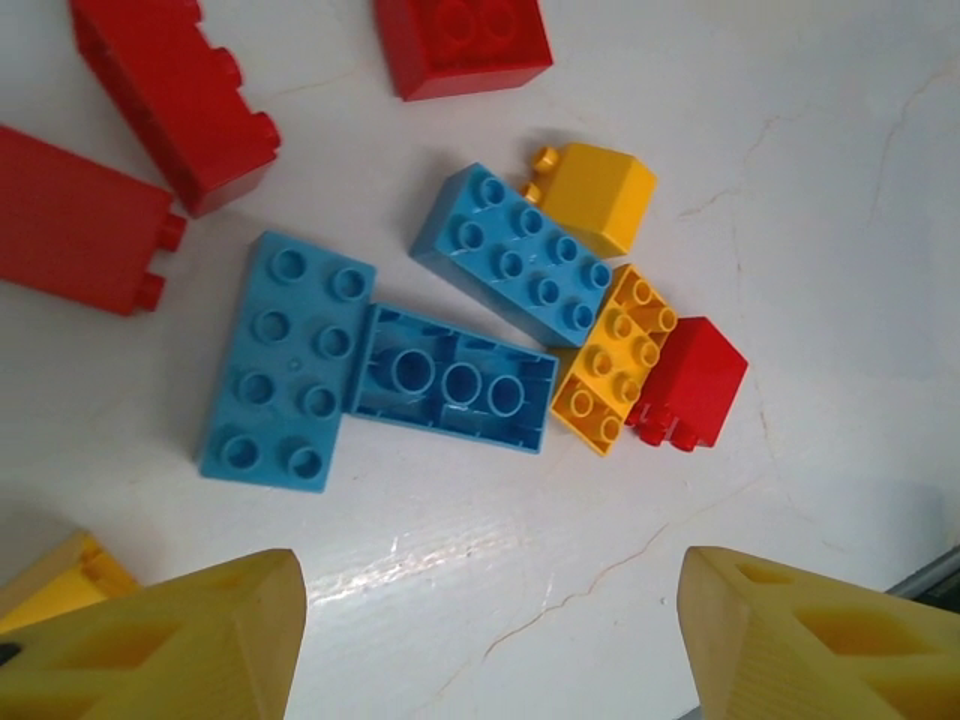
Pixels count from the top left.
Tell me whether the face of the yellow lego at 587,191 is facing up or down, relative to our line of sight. Up
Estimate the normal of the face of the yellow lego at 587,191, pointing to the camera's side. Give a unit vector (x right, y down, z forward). (-0.22, -0.31, -0.92)
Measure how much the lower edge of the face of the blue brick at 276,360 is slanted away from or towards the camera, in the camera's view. Towards by 1 degree
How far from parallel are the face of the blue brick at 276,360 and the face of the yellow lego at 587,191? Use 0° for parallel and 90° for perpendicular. 45 degrees
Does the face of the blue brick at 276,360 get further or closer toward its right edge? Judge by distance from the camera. Further
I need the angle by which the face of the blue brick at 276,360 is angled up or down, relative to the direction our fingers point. Up by 26 degrees
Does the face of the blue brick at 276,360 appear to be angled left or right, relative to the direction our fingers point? Right
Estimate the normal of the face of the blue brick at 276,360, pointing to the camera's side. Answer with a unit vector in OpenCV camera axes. (0.48, -0.02, -0.88)
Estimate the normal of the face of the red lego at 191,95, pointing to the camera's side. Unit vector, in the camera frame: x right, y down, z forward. (0.50, 0.01, -0.87)
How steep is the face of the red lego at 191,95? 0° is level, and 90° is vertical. 1 degree
